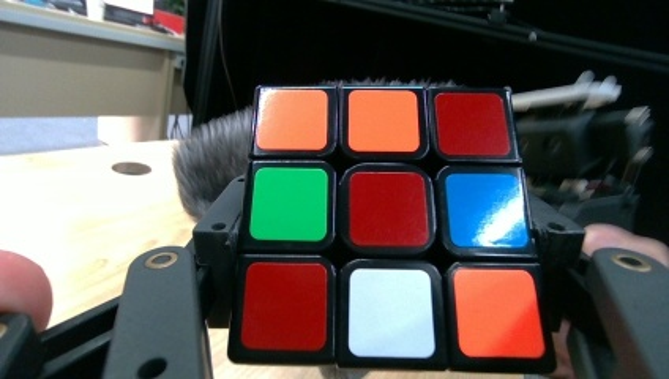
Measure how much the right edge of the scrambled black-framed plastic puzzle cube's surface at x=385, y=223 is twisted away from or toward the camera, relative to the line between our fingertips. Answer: 4 degrees toward
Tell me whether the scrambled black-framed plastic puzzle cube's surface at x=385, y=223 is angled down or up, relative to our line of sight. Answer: up
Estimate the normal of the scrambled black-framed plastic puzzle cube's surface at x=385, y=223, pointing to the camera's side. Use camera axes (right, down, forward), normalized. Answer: [-0.06, -0.28, -0.96]
